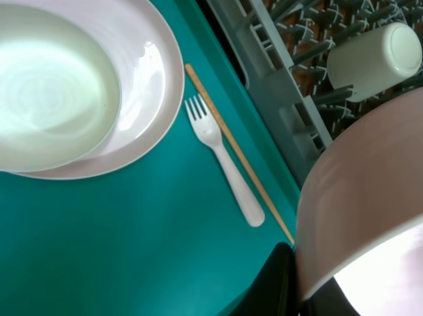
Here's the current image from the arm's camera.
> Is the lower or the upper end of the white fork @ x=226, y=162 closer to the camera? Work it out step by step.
Ends: upper x=190, y=98; lower x=261, y=224
Axis, lower to upper (right, down, forward): [-0.48, -0.87, -0.13]
Result: upper
